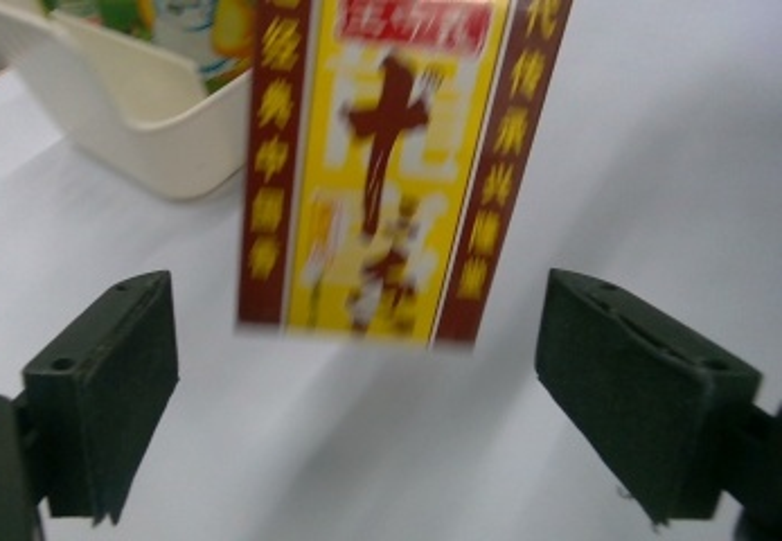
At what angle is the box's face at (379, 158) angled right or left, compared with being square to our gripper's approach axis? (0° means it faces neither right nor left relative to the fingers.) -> 1 degree left
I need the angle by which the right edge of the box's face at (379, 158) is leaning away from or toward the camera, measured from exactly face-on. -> 8 degrees away
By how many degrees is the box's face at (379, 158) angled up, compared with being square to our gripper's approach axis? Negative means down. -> 0
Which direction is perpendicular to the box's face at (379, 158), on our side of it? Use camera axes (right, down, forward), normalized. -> x=0.15, y=0.30, z=-0.94
